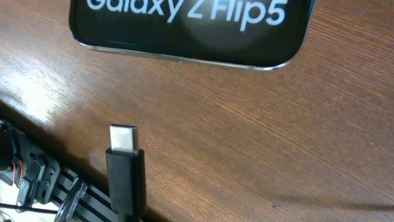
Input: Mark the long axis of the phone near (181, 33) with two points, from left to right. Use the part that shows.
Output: (69, 28) and (304, 40)
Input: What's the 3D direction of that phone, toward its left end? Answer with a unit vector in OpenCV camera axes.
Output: x=-0.99, y=-0.14, z=0.08
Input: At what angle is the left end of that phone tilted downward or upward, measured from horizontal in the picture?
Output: Up by 3°
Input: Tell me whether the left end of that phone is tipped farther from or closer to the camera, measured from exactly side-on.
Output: Farther
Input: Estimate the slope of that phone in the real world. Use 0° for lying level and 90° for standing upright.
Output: 8°
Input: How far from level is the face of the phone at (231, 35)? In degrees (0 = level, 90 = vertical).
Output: 7°
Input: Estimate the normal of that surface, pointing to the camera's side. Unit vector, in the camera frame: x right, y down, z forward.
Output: x=-0.11, y=0.00, z=-0.99
